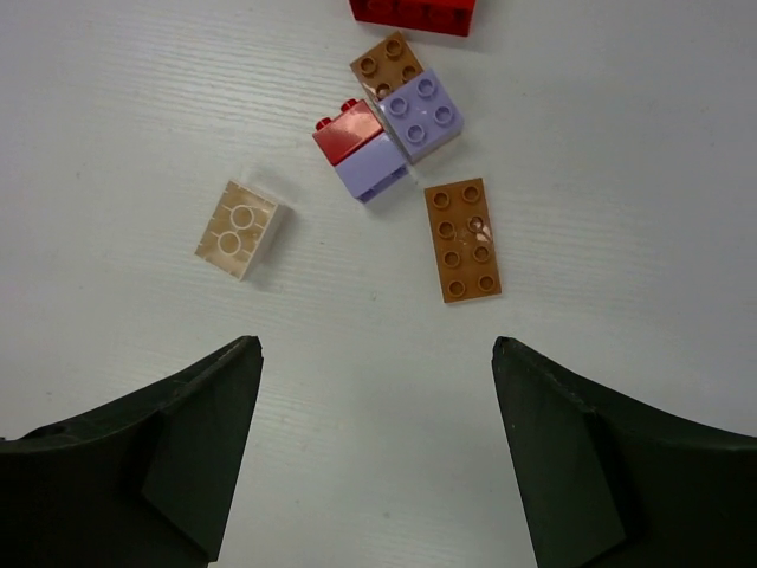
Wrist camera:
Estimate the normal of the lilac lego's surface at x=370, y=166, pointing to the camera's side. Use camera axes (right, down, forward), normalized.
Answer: (-0.12, 0.08, -0.99)
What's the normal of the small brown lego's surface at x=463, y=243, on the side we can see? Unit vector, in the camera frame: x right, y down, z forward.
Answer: (-0.09, 0.09, -0.99)
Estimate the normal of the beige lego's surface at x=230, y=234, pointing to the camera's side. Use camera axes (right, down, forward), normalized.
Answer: (-0.04, 0.07, -1.00)
